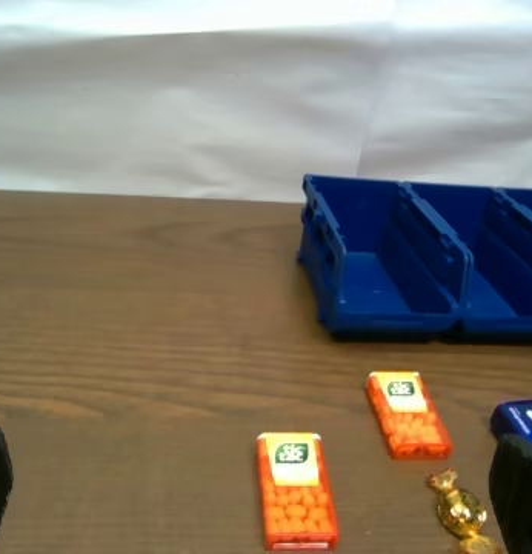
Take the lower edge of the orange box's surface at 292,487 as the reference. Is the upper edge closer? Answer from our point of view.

No

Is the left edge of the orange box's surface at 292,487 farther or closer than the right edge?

Closer

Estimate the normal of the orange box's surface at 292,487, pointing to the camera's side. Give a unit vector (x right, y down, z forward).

[0.09, -0.79, -0.61]

